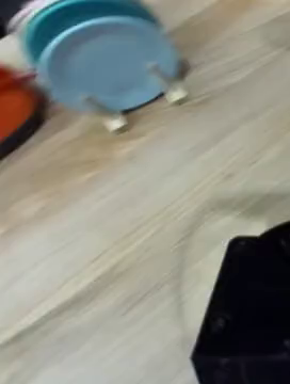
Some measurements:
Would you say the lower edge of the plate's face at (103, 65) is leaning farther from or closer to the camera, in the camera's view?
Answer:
Farther
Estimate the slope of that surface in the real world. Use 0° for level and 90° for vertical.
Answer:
80 deg
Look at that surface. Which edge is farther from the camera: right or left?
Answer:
Right
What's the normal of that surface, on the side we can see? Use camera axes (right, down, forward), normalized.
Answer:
[0.38, 0.80, -0.46]
